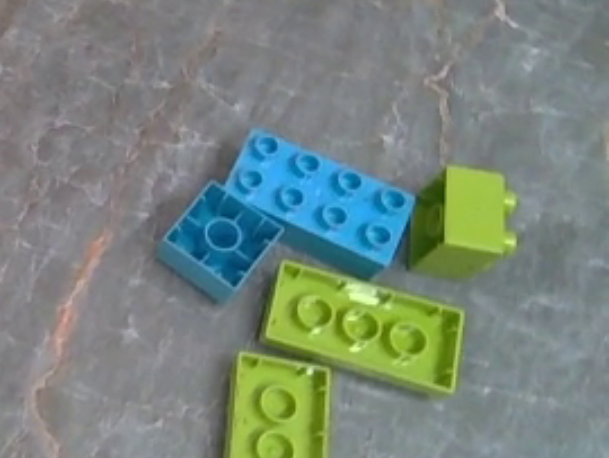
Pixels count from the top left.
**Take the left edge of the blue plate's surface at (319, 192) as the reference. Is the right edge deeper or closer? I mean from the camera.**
Deeper.

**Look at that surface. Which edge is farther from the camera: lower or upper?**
The upper edge.

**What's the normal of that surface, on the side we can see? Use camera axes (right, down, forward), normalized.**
(0.27, -0.36, -0.89)

